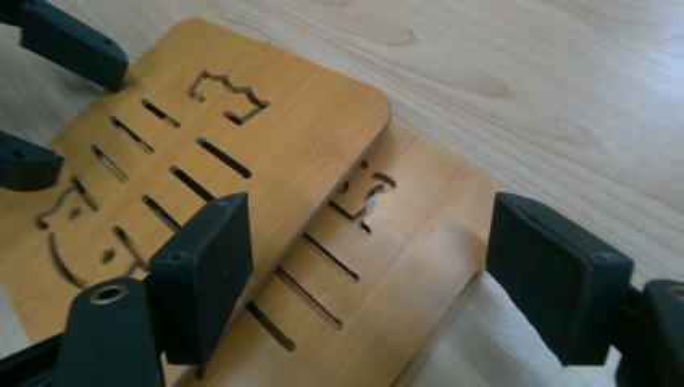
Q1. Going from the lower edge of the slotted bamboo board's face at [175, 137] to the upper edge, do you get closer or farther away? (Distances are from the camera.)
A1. farther away

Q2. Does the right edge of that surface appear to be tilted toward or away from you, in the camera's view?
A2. toward me

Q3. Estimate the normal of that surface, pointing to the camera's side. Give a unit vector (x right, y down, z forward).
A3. (-0.21, -0.39, -0.90)

